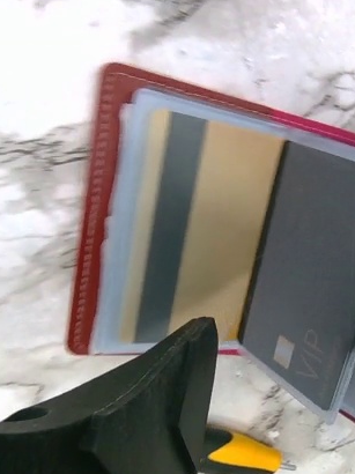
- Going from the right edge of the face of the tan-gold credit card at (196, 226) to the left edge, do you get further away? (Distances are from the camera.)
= no
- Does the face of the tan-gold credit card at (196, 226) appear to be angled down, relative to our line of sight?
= yes
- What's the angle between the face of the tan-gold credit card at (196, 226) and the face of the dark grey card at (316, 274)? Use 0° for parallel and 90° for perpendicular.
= 72 deg
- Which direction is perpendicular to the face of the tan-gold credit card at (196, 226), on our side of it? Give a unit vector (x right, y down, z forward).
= [0.28, 0.33, -0.90]
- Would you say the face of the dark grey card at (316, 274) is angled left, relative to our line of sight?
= yes
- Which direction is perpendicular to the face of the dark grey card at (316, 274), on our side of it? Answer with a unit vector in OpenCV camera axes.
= [-0.82, 0.02, -0.58]
